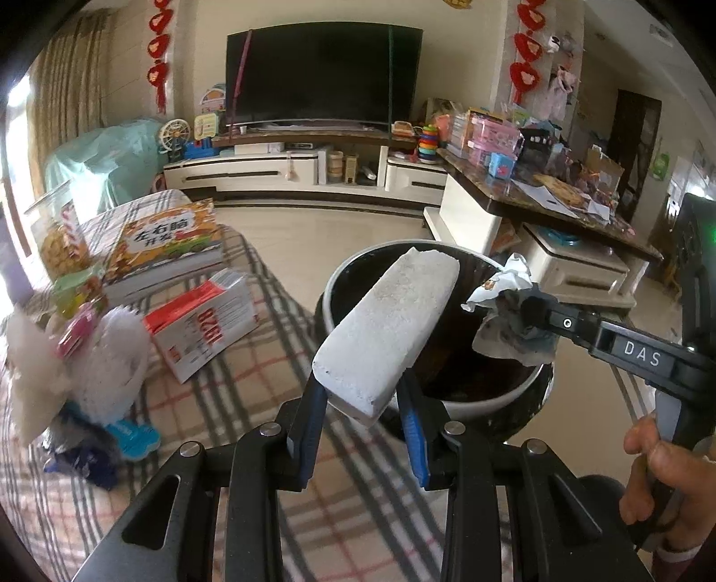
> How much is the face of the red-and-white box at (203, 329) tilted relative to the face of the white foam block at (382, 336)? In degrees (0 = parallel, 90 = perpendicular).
71°.
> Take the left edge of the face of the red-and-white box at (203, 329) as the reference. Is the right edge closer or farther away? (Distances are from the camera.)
Farther away.
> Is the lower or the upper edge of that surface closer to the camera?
The upper edge.
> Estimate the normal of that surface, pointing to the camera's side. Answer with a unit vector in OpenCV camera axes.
x=0.75, y=0.28, z=-0.59
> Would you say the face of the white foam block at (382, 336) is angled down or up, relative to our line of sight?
Up.
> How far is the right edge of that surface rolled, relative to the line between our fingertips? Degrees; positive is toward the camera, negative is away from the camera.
-7
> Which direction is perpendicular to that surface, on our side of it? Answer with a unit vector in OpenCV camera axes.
x=0.12, y=-0.69, z=-0.71
